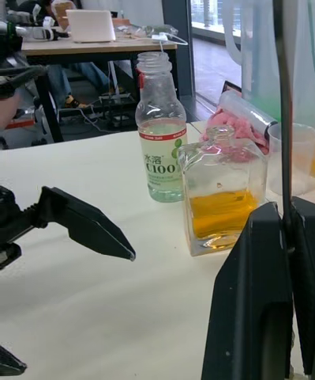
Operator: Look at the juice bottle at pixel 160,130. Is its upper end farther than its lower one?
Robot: No
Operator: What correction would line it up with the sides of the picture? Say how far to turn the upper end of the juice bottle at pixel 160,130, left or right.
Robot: Turn it right by 4 deg
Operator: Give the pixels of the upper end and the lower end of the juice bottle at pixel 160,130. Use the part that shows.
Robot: 155,52 and 165,202
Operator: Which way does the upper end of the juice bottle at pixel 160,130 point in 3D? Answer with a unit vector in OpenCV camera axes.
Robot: x=-0.07, y=-0.94, z=-0.35
